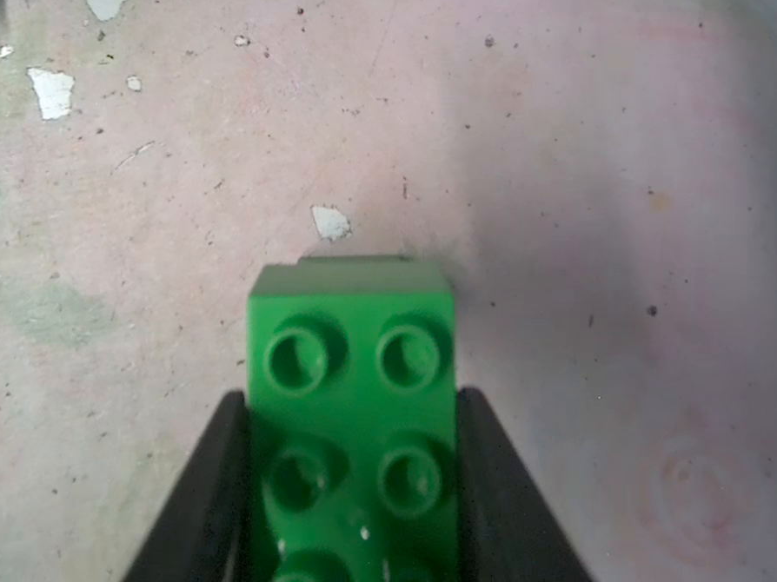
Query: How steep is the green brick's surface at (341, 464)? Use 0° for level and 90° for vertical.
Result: 10°
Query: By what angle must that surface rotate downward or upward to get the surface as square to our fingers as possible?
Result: turn it downward by 41°
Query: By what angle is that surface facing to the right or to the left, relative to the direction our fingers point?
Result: to the right by 4°
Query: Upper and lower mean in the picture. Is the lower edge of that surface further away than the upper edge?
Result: yep
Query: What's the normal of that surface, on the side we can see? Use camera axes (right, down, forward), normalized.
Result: (0.13, 0.08, -0.99)
